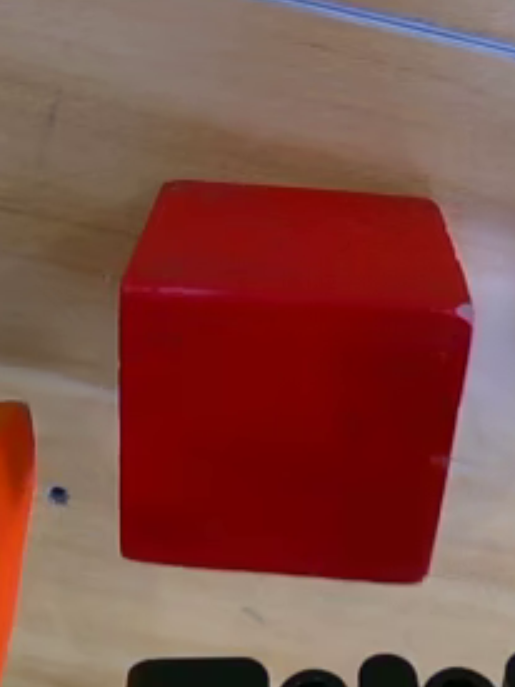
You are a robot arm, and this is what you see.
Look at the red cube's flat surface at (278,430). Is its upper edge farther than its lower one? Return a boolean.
false
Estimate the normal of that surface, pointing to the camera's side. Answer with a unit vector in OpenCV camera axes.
x=-0.05, y=0.43, z=-0.90
